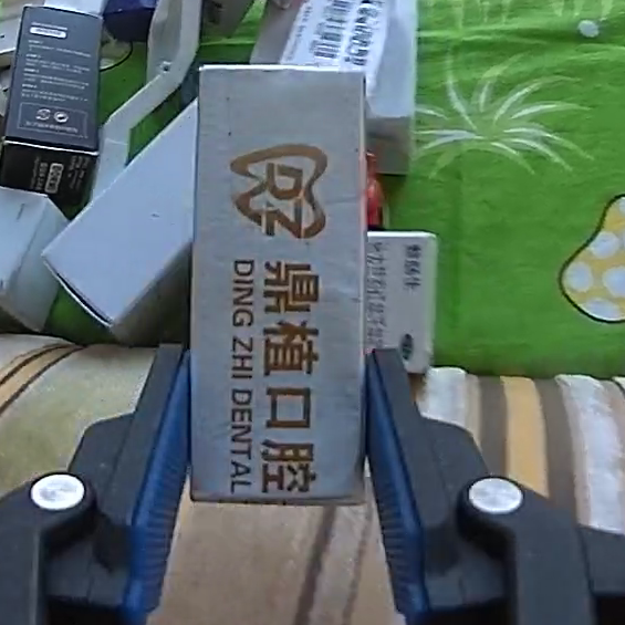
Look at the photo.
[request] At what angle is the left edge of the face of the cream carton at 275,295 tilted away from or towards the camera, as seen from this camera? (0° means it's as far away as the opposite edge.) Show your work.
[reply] Normal (right, down, forward): [0.09, 0.01, -1.00]
Result: 2 degrees towards
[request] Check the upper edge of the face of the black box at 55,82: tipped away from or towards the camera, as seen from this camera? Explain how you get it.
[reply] Normal (right, down, forward): [0.44, -0.45, -0.78]
Result: away
